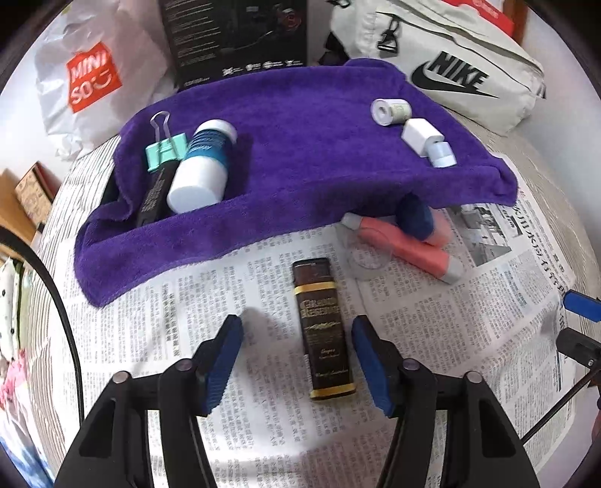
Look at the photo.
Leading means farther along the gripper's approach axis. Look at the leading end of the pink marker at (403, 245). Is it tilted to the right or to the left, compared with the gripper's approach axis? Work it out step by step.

Ends: left (343, 216); right (461, 277)
Axis, right to left (right, down, forward): [-0.88, -0.42, 0.24]
Fingers: [-0.03, -0.19, 0.98]
Result: Left.

